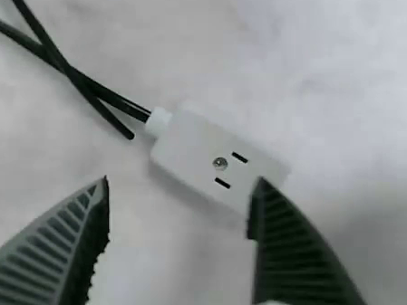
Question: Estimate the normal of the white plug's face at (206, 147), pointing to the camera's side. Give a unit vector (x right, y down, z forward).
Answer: [0.20, 0.33, -0.92]

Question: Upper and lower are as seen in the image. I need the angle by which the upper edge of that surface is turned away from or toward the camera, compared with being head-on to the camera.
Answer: Toward by 19 degrees

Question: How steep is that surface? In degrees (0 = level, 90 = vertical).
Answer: 6 degrees

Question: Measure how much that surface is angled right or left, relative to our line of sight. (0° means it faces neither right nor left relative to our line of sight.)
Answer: Right by 12 degrees

